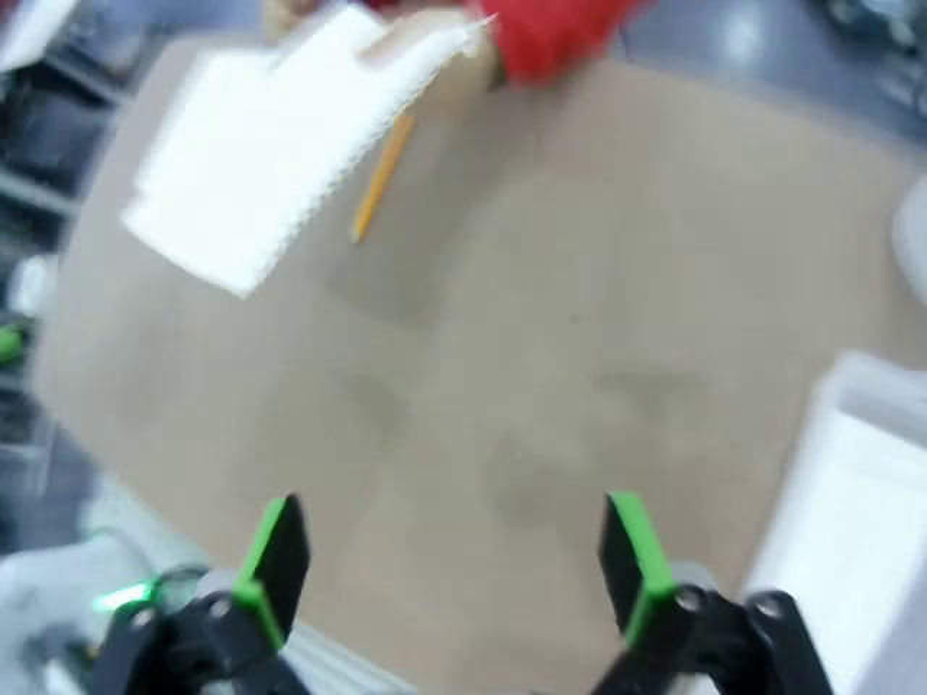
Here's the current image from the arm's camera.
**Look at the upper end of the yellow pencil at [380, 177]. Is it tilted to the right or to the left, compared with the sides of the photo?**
Right

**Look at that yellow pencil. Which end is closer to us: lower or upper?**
Lower

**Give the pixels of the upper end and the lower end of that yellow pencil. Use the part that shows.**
[409, 113] and [354, 242]

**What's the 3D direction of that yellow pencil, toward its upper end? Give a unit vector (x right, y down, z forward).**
(0.33, -0.94, 0.08)

